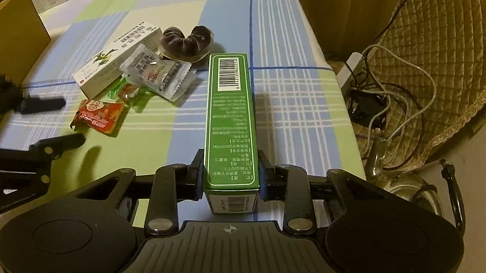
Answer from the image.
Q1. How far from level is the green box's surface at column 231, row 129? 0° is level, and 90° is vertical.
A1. 4°

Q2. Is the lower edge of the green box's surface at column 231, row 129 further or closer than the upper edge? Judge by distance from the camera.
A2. closer

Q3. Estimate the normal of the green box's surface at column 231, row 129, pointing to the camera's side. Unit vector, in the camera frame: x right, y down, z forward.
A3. (0.01, -0.53, -0.85)

